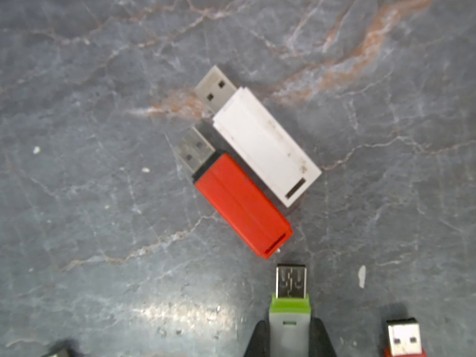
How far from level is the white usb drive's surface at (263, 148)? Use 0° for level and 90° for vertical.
2 degrees
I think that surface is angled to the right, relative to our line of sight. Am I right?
no
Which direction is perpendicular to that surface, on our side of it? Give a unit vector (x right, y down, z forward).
(-0.28, 0.02, -0.96)
